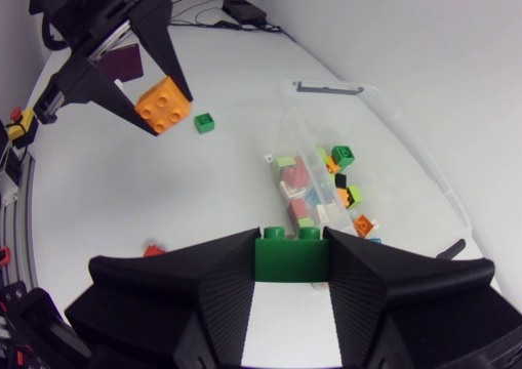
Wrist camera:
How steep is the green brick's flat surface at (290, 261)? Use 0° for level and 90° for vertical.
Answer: 37 degrees
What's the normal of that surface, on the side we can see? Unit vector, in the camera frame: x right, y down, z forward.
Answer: x=-0.14, y=0.00, z=-0.99
